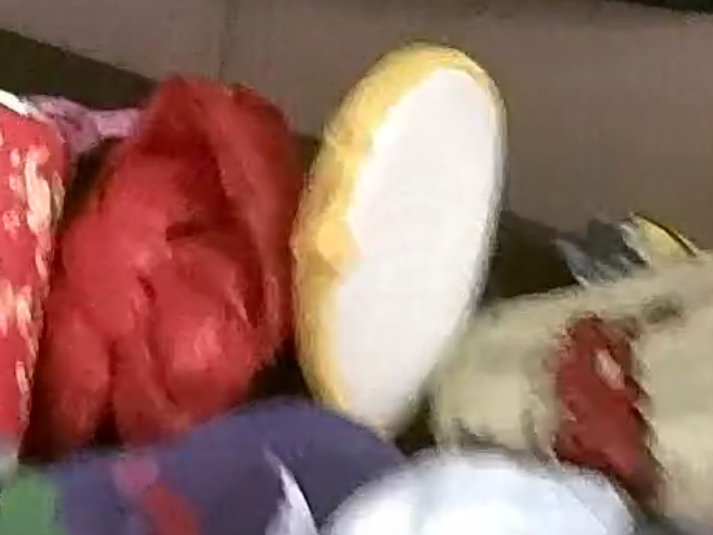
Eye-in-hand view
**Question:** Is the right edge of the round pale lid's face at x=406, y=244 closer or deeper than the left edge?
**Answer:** deeper

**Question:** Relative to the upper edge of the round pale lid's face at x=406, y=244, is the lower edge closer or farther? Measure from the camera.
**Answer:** farther

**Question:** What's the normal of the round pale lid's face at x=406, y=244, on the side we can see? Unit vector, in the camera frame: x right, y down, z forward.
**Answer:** [0.86, 0.20, -0.48]

